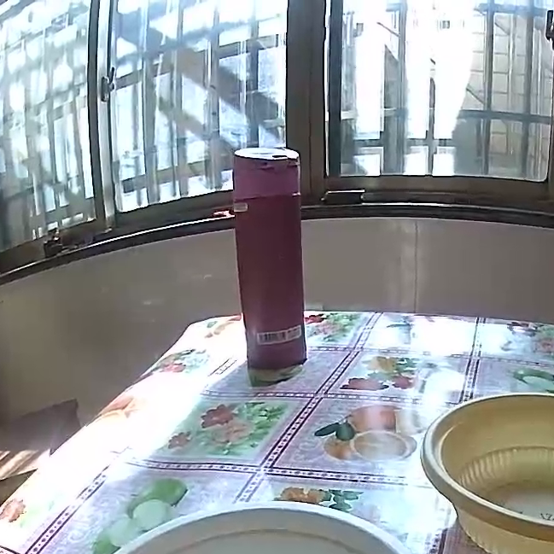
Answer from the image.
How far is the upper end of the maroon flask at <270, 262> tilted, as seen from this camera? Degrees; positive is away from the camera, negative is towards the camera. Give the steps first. Ends: upper <263, 146>; lower <282, 379>
Axis, lower to upper (right, down, forward): x=-0.11, y=-0.98, z=-0.17
Result: -9
